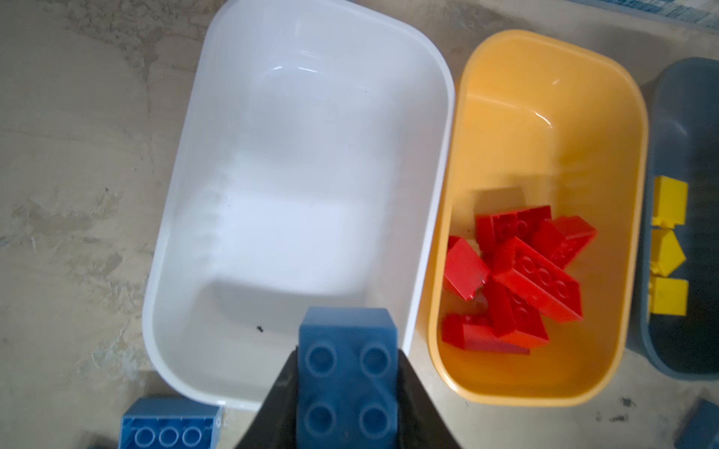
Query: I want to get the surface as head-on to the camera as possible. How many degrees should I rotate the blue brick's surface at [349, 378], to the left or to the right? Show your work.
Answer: Normal (right, down, forward): [0.07, -0.15, -0.99]
Result: turn it to the left by 2°
